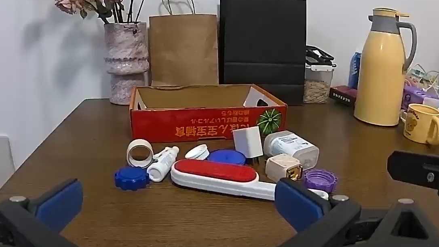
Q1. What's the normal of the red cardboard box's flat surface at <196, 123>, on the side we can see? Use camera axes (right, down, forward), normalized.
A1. [0.23, 0.37, -0.90]

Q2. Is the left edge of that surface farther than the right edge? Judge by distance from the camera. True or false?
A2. False

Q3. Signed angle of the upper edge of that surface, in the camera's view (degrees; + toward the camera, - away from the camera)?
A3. 22

